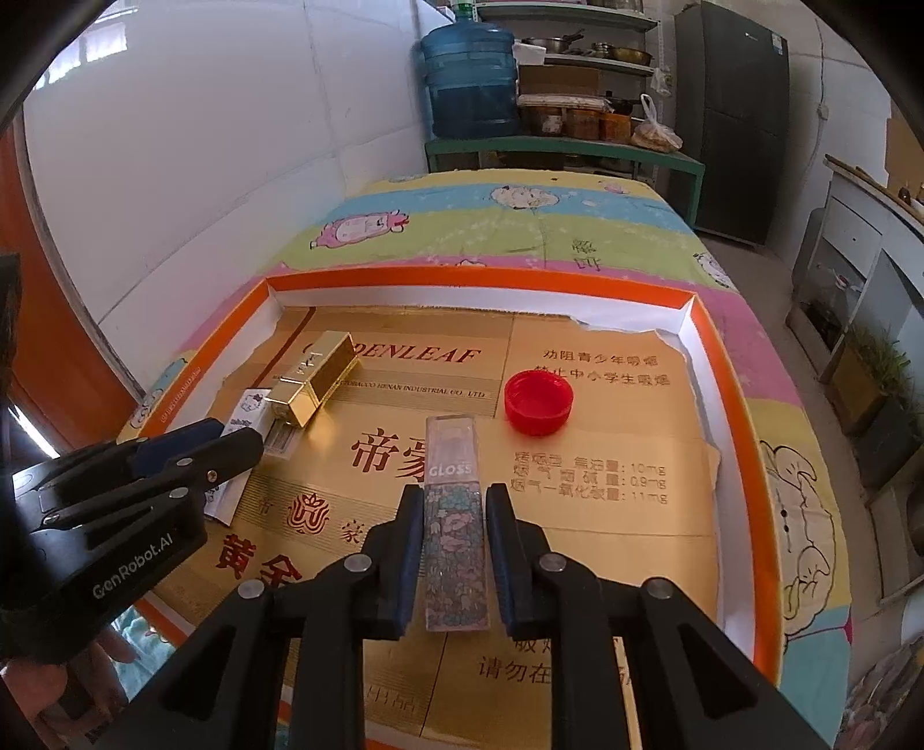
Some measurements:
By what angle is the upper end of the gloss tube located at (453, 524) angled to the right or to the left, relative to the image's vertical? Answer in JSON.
{"direction": "left", "degrees": 3}
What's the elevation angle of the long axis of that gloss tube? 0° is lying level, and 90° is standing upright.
2°
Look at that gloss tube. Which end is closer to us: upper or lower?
lower
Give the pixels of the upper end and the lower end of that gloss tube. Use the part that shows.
(448, 415) and (459, 632)
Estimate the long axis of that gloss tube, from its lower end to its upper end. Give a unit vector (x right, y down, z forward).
(-0.06, -0.71, 0.70)
